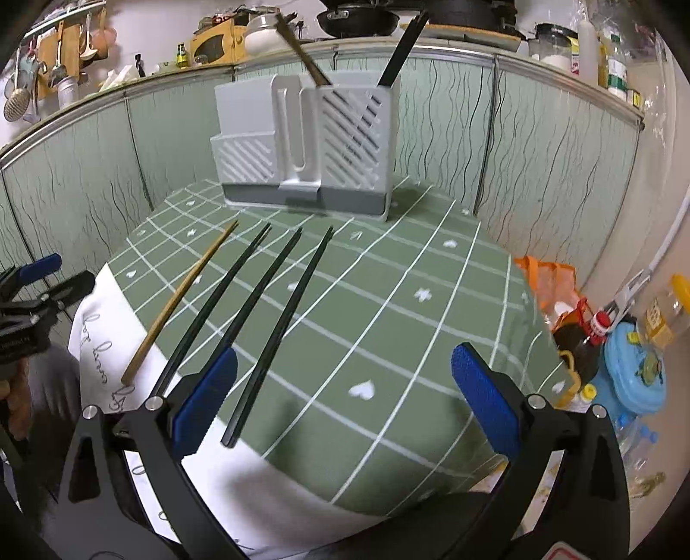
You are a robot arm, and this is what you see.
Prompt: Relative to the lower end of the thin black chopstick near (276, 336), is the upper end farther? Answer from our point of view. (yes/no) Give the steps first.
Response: Ends: upper (332, 227); lower (226, 446)
Axis, lower to upper (right, down, forward): x=0.24, y=-0.67, z=0.71
Result: Yes.

